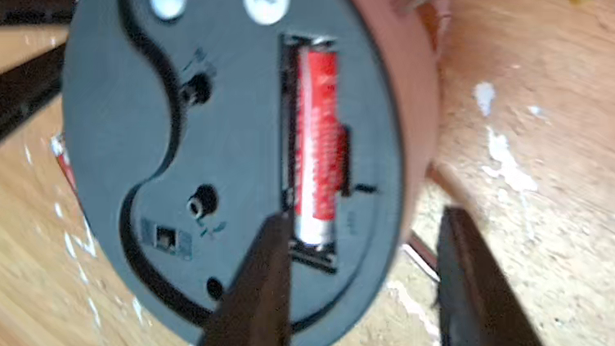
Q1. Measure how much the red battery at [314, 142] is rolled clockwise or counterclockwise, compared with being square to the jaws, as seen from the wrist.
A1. Clockwise by 1 degree.

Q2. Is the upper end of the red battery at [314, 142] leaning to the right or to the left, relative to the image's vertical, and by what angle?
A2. To the right by 1 degree.

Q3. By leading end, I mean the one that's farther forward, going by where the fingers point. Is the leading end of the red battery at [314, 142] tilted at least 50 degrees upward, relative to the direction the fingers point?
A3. Yep.

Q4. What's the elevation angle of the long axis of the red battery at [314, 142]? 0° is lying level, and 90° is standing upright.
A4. 0 degrees.

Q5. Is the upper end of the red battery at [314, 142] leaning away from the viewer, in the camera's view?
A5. Nope.

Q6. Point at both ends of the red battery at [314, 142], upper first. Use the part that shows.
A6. [316, 46] and [312, 249]

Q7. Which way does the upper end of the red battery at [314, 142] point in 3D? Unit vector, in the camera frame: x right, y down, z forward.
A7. x=0.00, y=-0.91, z=-0.42

